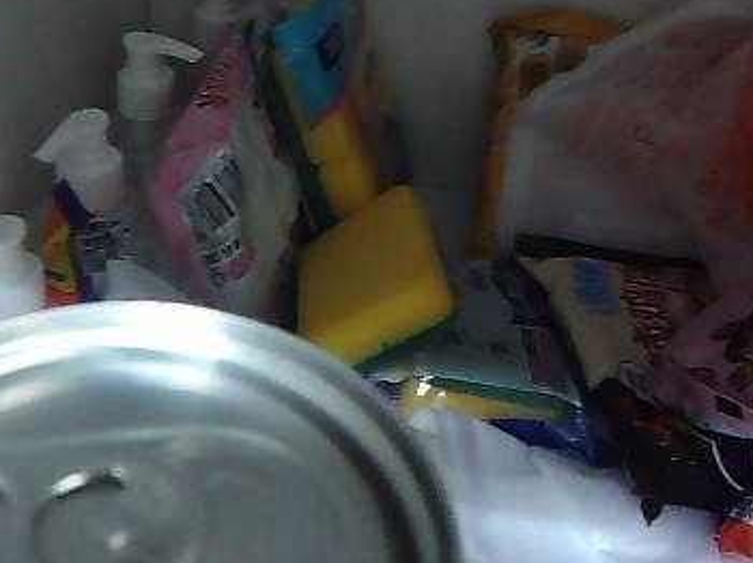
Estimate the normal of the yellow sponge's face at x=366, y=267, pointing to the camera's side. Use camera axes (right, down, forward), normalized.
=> x=-0.44, y=-0.74, z=-0.52
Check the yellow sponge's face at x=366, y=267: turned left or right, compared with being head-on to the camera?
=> Left.
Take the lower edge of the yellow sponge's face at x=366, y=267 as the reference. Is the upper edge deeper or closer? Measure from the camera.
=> Deeper.
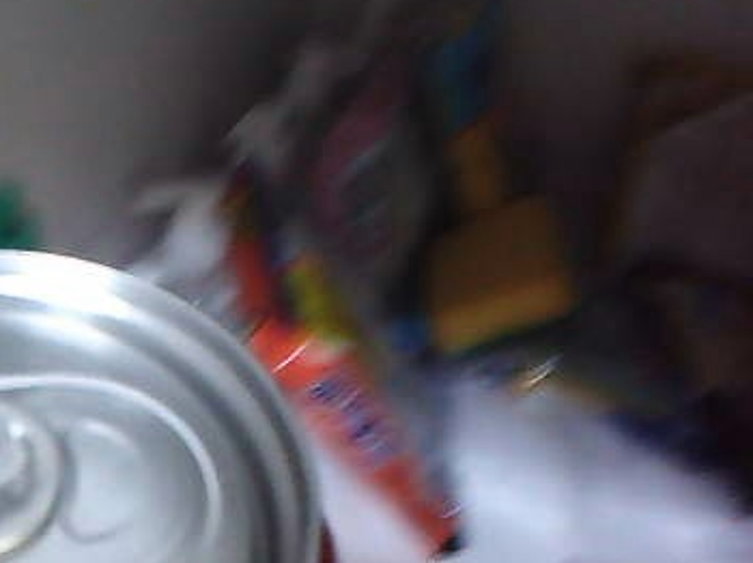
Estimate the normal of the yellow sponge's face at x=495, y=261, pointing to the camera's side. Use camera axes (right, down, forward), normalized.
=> x=-0.38, y=-0.80, z=-0.47
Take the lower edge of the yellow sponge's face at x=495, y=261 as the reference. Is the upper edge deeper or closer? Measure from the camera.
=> Deeper.
